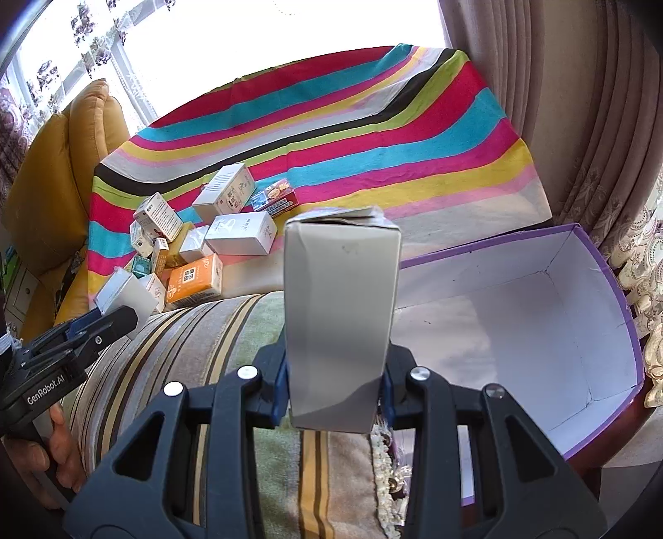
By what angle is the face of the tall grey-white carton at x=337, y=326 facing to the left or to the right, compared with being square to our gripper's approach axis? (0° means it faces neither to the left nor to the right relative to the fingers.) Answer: 3 degrees to the left
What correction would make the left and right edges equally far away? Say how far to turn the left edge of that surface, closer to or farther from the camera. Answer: turn it 3 degrees closer to the camera
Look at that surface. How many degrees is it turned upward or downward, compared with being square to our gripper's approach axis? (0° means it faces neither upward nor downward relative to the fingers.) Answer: 3 degrees upward
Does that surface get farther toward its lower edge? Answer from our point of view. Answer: yes
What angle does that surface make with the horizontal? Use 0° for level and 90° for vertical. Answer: 49 degrees
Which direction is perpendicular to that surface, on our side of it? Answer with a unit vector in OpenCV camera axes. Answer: [-0.07, 0.25, -0.97]
